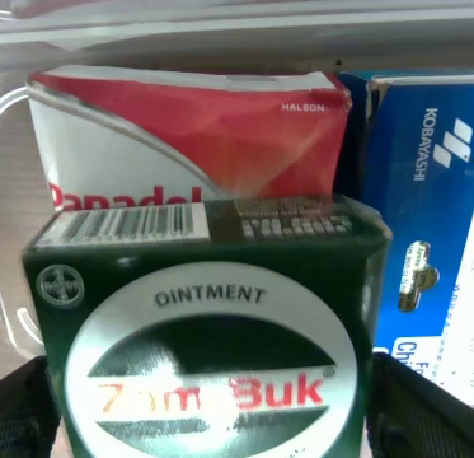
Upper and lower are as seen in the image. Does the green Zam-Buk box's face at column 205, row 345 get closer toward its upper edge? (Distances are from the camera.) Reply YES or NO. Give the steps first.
Normal (right, down, forward): x=0.10, y=0.29, z=-0.95
Result: YES

